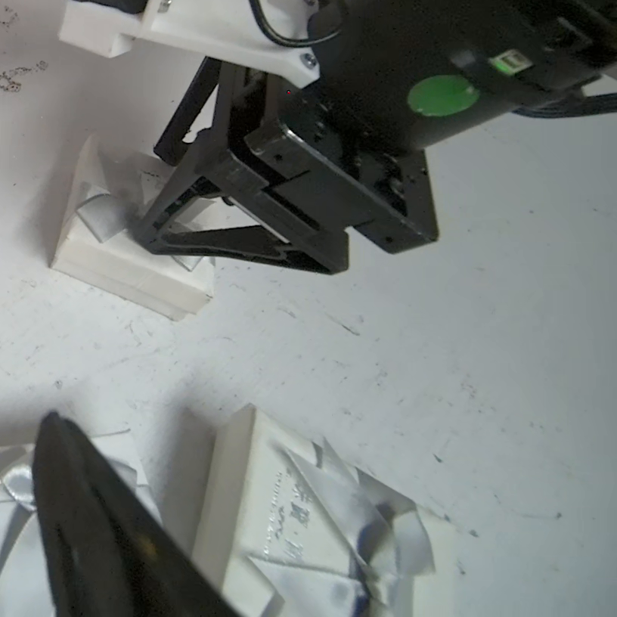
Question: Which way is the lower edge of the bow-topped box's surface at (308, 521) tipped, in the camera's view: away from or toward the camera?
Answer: Toward the camera.

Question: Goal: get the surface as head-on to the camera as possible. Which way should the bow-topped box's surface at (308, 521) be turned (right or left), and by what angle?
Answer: Turn it left by 29°.

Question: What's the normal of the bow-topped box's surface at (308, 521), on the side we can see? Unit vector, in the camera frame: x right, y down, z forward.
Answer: [0.48, -0.46, -0.75]

